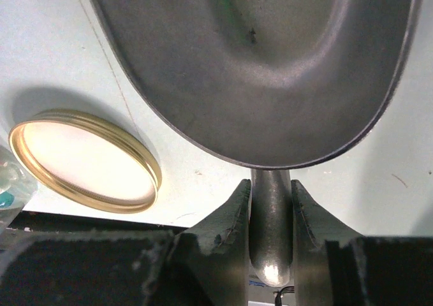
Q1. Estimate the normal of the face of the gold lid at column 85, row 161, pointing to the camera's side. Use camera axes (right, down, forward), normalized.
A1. [-0.27, 0.70, -0.67]

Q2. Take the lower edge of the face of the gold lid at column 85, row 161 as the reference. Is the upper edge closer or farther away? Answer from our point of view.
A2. closer

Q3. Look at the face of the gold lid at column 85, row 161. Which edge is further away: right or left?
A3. left

